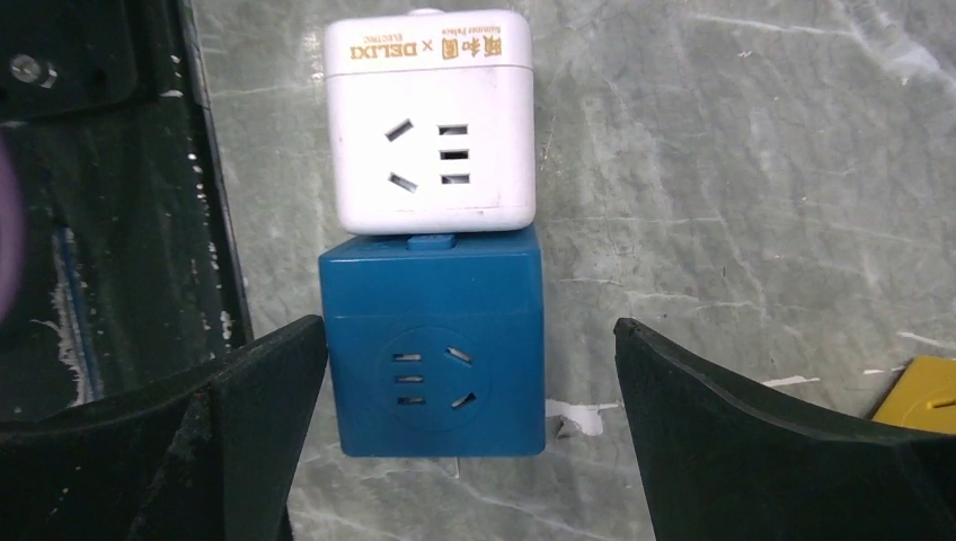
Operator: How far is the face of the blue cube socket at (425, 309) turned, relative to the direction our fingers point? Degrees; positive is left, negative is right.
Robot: 3
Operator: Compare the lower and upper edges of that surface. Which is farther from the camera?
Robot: Lower.
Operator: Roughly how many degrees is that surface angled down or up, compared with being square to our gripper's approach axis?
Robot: Up by 40 degrees.
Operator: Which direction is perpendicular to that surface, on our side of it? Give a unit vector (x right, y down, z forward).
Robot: (-0.06, 0.17, -0.98)
